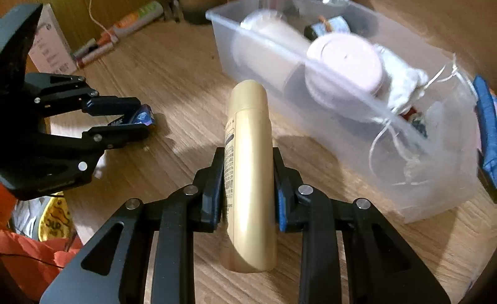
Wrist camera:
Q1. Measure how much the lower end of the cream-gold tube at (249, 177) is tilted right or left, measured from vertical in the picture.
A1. 1 degree right

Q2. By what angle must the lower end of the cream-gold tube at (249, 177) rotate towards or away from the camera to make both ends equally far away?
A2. turn it 19 degrees away from the camera

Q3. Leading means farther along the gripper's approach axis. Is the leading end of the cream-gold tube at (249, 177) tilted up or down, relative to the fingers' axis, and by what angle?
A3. 40 degrees up

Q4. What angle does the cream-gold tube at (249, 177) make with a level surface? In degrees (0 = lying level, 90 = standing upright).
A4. 3 degrees

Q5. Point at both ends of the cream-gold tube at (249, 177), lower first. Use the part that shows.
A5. (250, 272) and (248, 80)

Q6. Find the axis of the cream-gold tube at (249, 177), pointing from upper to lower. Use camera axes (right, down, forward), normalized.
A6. [0.01, 0.93, -0.38]

